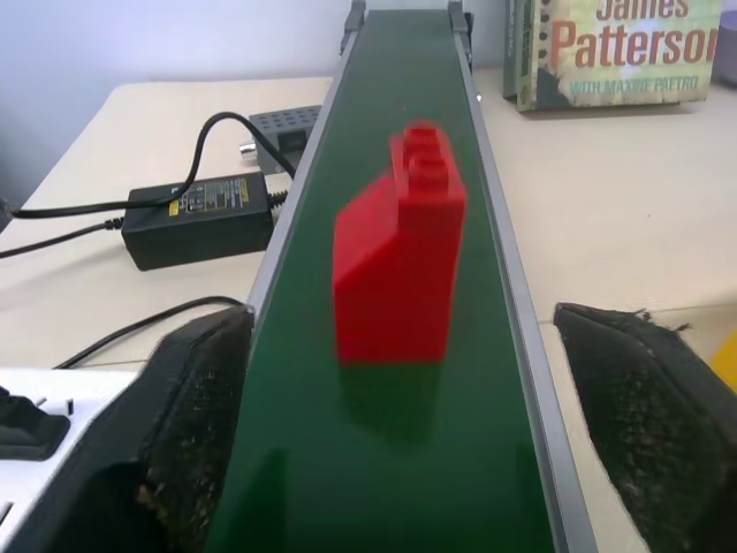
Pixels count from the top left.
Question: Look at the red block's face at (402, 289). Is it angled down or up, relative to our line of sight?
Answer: Down.

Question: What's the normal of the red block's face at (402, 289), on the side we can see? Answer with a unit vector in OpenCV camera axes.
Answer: (0.04, 0.62, -0.79)

